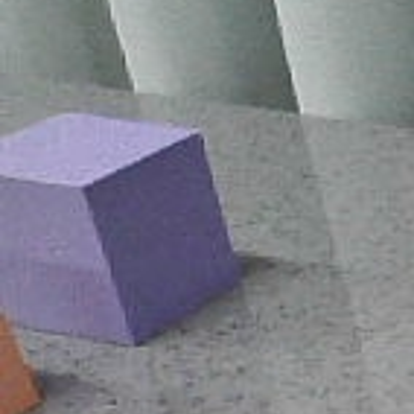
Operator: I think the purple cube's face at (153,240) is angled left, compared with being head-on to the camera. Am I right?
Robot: nope
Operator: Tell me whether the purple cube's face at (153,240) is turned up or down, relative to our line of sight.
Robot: down
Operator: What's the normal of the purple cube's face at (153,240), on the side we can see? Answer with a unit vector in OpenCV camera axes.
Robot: [0.77, 0.09, -0.64]
